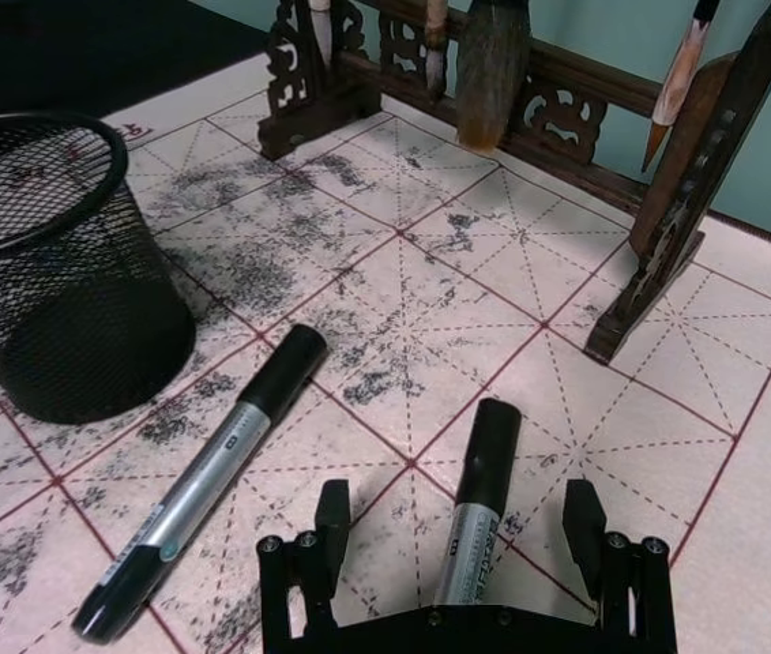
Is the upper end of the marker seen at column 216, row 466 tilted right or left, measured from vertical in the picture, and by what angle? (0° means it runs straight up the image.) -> 37 degrees right
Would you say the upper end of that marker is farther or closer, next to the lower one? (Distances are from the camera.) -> Farther
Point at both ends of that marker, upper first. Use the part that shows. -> column 316, row 332 and column 86, row 639
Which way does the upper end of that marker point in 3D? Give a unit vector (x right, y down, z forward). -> [0.45, -0.70, 0.56]
